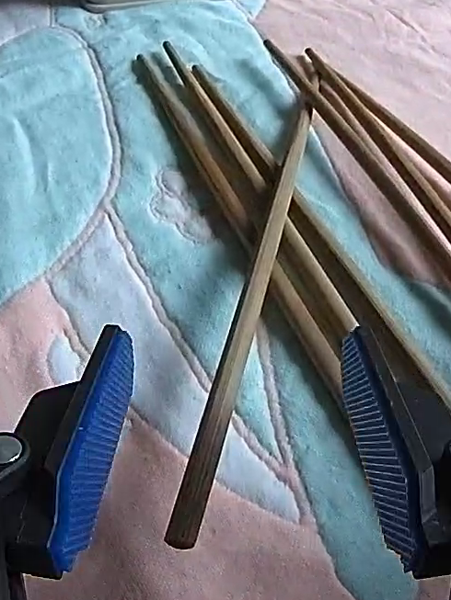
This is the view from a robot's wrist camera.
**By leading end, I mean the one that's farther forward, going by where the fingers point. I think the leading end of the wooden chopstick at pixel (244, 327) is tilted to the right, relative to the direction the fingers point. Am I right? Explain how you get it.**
Ends: upper (308, 103); lower (175, 547)
Axis, lower to upper (right, down, forward): x=0.25, y=-0.74, z=0.62
Fingers: x=0.01, y=-0.43, z=0.90
Result: yes

